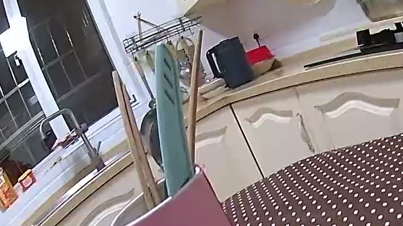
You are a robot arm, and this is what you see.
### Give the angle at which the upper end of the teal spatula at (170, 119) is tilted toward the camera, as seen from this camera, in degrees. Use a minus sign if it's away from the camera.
0

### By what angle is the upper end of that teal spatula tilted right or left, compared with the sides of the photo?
7 deg left

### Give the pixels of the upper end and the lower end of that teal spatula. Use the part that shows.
(165, 44) and (182, 194)

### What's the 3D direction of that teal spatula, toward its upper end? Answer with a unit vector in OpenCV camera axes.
x=-0.14, y=-0.99, z=0.00

